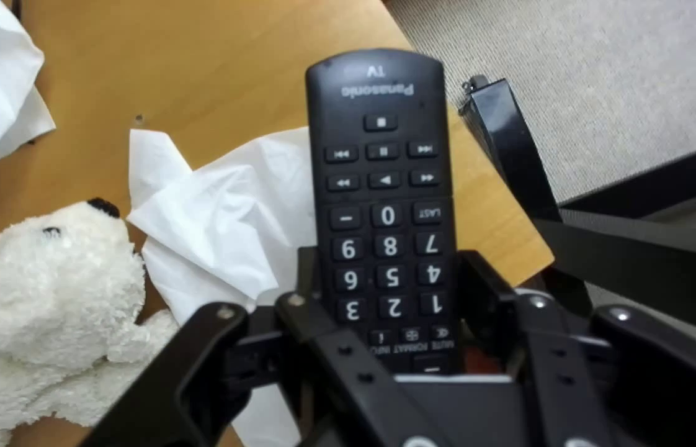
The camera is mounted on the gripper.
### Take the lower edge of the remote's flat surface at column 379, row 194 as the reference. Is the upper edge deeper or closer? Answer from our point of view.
Deeper

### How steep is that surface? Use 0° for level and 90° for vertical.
12 deg

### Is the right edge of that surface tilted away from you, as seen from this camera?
Yes

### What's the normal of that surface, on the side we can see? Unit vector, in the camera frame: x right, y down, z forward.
x=0.17, y=-0.08, z=-0.98

